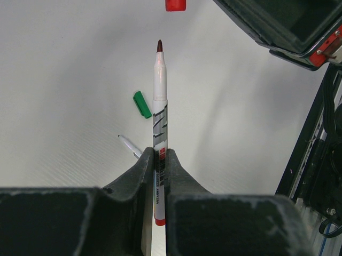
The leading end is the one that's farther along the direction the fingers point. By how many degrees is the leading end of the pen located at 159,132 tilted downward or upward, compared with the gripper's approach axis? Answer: Upward by 50 degrees
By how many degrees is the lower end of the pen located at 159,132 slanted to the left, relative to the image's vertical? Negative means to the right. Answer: 1
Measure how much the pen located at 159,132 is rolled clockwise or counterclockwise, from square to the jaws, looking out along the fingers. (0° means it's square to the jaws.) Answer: Clockwise by 2 degrees
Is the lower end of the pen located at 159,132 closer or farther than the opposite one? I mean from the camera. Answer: Farther
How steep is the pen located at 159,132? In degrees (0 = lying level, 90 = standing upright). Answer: 25 degrees
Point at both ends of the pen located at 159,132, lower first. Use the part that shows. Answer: 158,225 and 161,40
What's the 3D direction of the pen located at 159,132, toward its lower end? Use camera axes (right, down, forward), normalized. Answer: x=-0.03, y=0.99, z=0.16
